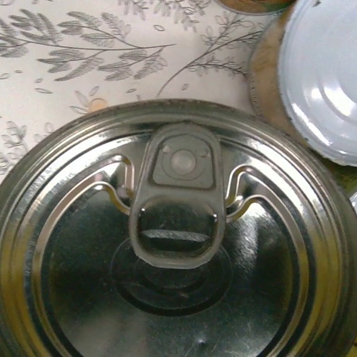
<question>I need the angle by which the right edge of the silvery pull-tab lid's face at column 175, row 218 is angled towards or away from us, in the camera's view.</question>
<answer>0 degrees</answer>
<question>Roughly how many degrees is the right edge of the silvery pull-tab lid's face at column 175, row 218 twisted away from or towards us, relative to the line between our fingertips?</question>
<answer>0 degrees</answer>
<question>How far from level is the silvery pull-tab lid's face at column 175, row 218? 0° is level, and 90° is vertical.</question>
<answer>13 degrees</answer>
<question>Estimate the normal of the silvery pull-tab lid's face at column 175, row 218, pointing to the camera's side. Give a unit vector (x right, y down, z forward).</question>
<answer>[0.02, 0.03, -1.00]</answer>
